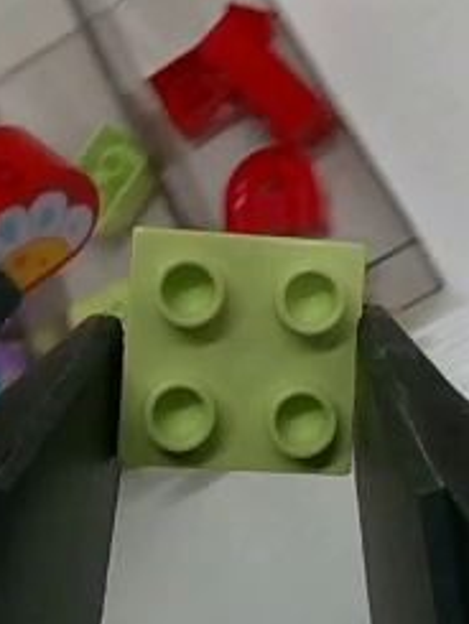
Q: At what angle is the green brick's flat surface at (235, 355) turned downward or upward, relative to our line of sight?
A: down by 4°
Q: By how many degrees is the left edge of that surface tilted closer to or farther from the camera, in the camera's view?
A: closer by 2°
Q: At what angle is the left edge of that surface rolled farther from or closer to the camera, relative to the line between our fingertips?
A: closer by 5°
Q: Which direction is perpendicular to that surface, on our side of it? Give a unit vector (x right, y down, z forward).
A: x=0.04, y=0.03, z=-1.00
